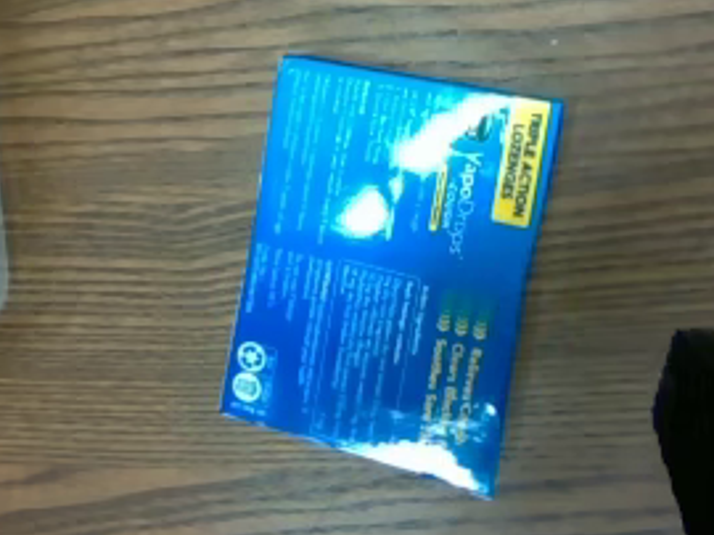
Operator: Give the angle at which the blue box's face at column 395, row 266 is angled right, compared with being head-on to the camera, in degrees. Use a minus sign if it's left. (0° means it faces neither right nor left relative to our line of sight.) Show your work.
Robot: Normal (right, down, forward): [-0.22, 0.21, -0.95]
Result: -10
